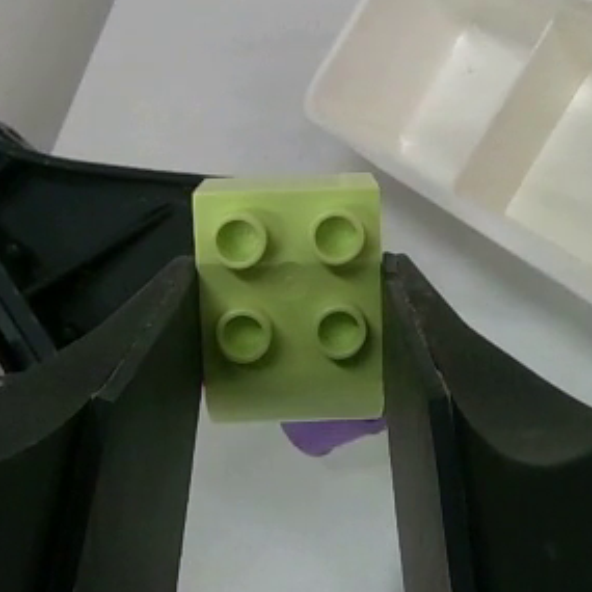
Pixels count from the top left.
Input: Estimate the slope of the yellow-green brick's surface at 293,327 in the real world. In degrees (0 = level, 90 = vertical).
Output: 53 degrees.
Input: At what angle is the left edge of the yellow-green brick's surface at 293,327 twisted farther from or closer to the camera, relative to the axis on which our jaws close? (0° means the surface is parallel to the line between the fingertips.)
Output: 1 degree closer to the camera.
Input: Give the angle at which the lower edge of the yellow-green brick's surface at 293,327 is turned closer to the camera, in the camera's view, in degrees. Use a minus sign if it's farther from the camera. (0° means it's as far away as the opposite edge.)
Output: -15
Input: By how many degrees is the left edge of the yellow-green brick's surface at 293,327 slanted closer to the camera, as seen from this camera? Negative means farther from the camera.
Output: -2
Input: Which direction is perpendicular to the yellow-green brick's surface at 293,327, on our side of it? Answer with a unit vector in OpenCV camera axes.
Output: [-0.03, 0.23, -0.97]
